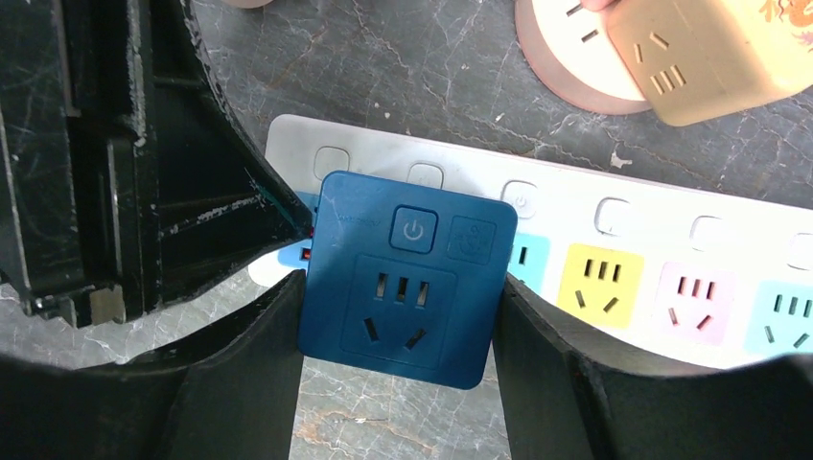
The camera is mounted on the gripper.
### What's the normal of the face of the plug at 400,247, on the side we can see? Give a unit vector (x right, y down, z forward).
[-0.04, 0.07, -1.00]

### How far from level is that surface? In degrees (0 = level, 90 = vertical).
0°

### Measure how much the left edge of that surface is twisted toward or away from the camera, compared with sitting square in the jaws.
2° away

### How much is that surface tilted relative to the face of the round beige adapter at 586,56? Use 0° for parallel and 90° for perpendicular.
3°

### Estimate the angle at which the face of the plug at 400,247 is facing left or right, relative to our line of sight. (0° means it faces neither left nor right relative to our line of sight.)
3° left

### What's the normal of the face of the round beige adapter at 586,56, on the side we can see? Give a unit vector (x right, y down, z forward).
[-0.06, 0.11, -0.99]

